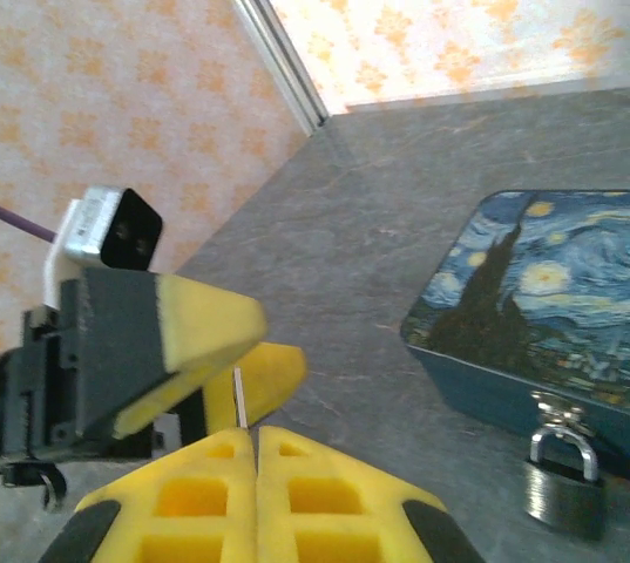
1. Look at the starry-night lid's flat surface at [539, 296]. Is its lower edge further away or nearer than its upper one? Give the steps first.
Normal (right, down, forward): (-0.47, -0.65, -0.59)
Result: nearer
